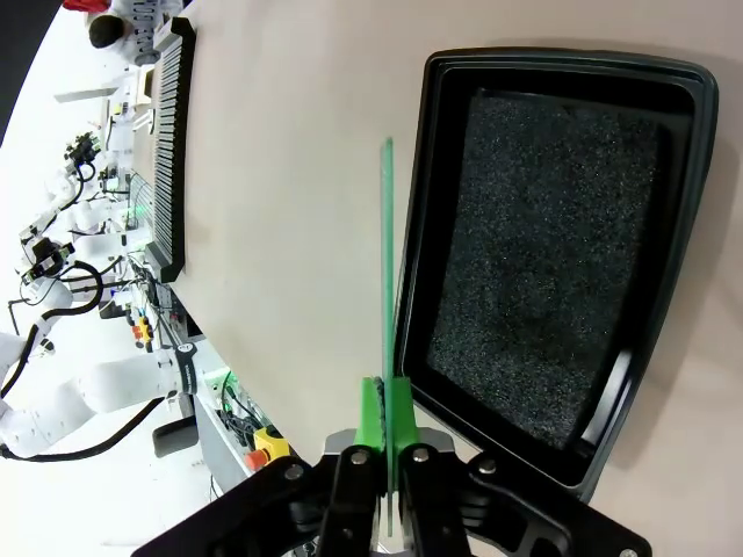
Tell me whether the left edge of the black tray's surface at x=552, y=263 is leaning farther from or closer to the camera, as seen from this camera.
farther
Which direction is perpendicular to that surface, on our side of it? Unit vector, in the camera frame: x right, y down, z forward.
(-0.79, 0.10, -0.61)
